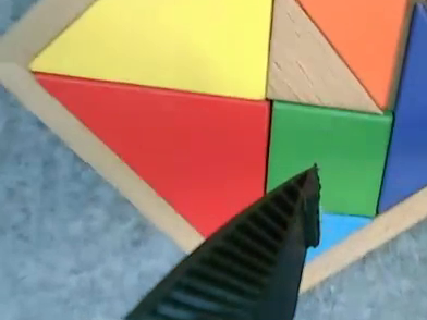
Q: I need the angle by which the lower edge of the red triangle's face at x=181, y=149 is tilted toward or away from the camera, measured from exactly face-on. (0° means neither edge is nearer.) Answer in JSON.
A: {"direction": "away", "degrees": 29}
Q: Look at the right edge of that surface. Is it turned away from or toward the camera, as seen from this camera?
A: Toward
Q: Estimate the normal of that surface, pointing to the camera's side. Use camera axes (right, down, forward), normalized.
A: [-0.28, 0.48, -0.83]
